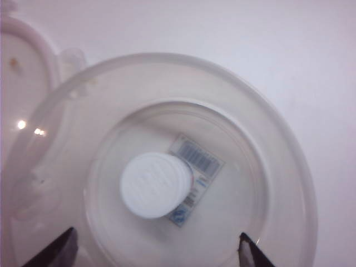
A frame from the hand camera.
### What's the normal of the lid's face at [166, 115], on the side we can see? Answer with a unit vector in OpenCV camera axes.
x=-0.19, y=-0.12, z=-0.97

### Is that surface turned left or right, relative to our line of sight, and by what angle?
Left by 14°.

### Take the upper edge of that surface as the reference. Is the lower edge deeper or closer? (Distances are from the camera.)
Closer.

